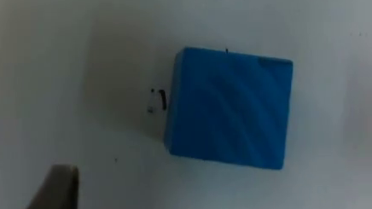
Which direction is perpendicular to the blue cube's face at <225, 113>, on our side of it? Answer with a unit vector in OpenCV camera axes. (0.06, -0.05, -1.00)
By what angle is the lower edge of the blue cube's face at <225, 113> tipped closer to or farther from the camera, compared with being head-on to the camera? 2 degrees closer to the camera
